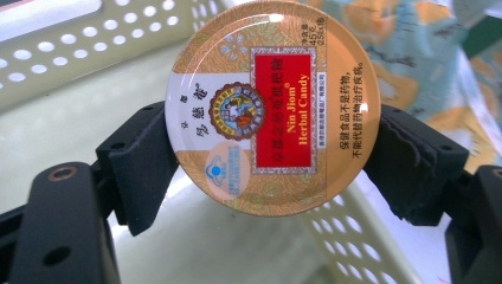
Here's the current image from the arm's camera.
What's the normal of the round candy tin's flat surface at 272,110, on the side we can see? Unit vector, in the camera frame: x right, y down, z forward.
(0.00, 0.02, -1.00)

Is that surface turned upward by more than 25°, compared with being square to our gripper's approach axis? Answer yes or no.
no

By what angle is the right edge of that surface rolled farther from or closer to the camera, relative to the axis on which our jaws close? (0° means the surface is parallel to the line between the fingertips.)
0°

